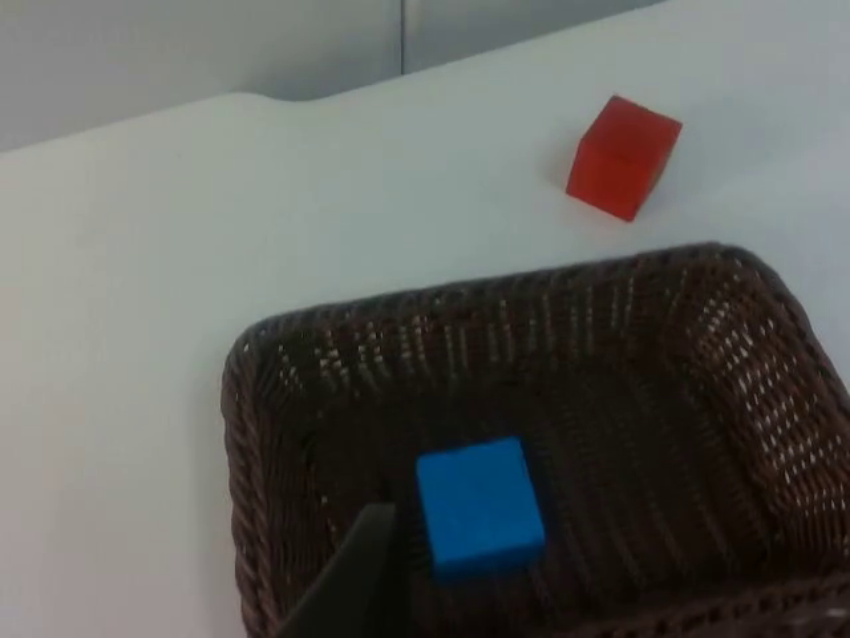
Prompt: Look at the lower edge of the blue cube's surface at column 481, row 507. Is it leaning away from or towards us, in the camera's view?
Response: towards

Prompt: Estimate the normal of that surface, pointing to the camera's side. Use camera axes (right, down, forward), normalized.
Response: [0.02, -0.48, -0.88]

